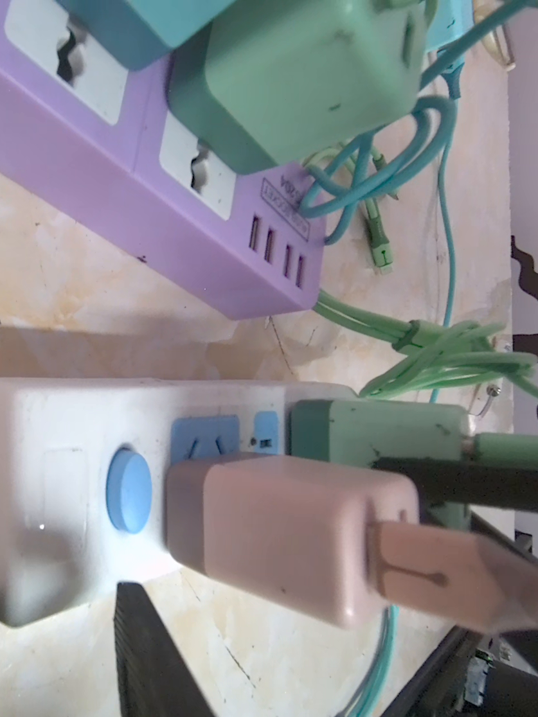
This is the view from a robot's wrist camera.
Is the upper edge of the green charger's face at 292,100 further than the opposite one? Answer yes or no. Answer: No
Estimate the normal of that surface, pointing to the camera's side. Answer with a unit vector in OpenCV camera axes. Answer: x=-0.16, y=0.96, z=-0.25
